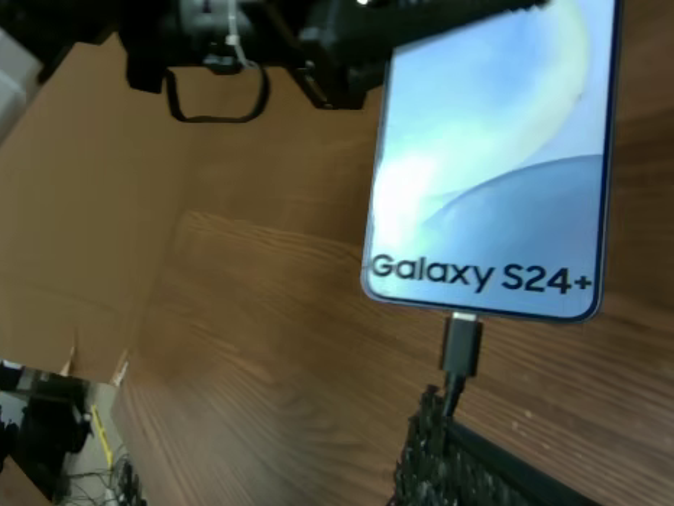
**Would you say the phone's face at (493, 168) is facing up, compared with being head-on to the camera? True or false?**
True.

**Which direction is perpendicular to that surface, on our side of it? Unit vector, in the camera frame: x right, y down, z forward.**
[-0.31, -0.19, -0.93]

